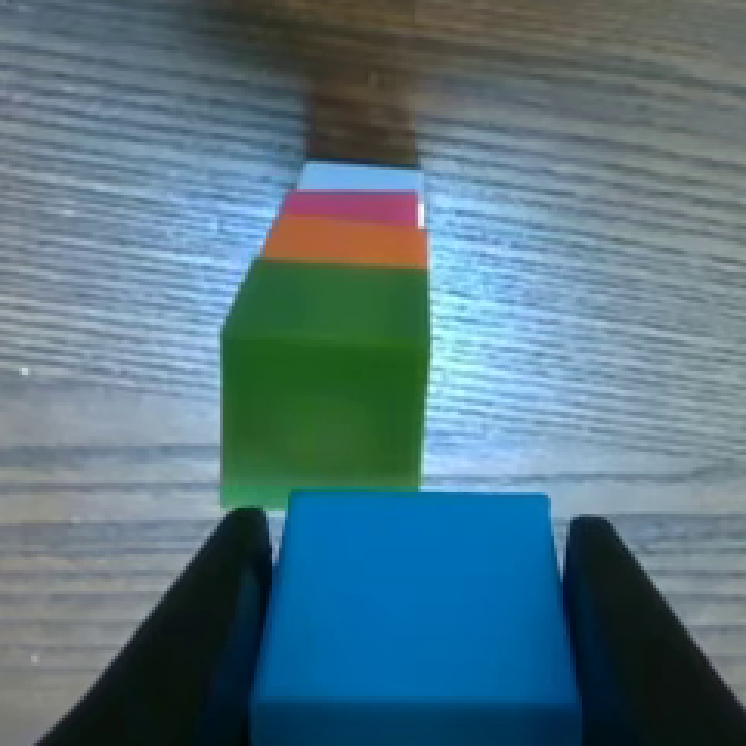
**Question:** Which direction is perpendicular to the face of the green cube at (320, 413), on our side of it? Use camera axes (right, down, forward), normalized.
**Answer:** (0.01, 0.37, -0.93)

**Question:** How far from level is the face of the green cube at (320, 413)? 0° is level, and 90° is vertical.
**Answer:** 4°

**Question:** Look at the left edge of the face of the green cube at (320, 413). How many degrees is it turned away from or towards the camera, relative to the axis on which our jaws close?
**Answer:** towards by 4°

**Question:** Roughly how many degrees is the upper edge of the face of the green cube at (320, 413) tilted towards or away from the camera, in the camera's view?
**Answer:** towards by 24°

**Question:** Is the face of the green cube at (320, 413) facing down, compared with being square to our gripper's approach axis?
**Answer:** no

